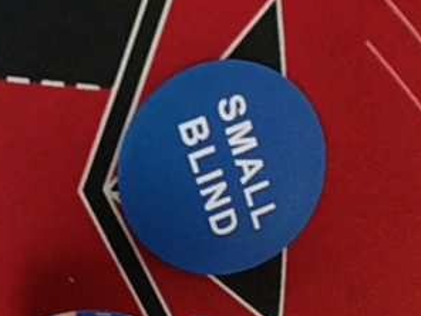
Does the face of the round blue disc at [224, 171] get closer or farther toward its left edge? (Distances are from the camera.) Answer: closer
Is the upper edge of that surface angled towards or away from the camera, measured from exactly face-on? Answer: towards the camera
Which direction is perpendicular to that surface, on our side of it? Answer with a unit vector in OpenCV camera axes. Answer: x=0.24, y=0.18, z=-0.95
